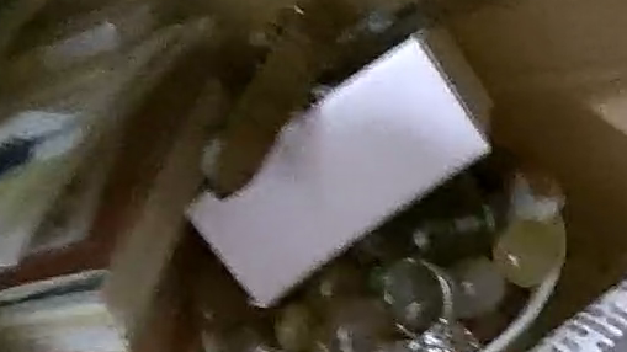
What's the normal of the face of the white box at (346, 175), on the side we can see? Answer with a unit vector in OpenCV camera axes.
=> (-0.13, 0.34, -0.93)
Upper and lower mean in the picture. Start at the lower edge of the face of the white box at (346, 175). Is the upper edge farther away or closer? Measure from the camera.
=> closer
